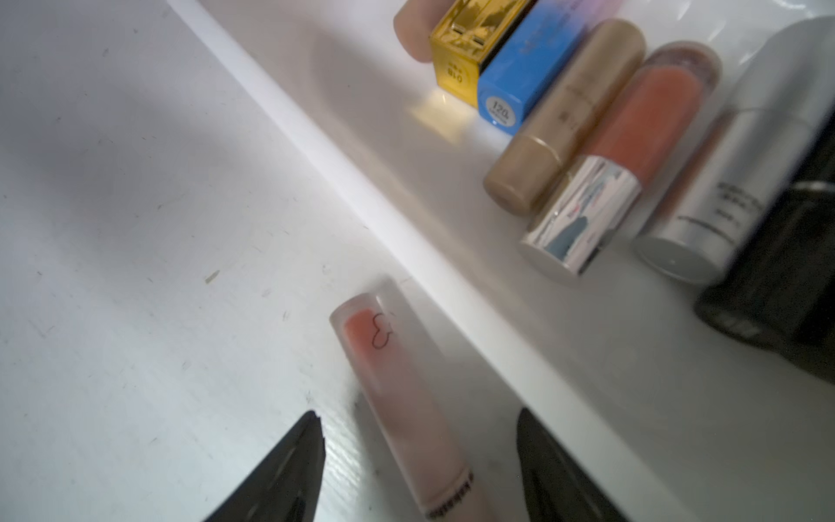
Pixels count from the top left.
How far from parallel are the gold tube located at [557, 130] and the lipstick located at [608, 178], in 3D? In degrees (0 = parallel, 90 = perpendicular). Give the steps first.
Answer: Ends: upper [633, 24]; lower [501, 207]
Axis, lower to upper (right, down, forward): [0.60, -0.79, -0.08]
Other ends: upper [700, 44]; lower [542, 272]
Other axis, lower to upper: [0.60, -0.80, 0.00]
Result: 5 degrees
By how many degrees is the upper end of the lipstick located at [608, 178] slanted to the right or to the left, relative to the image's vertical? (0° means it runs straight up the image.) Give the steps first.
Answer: Ends: upper [700, 44]; lower [542, 272]
Result: right by 35 degrees
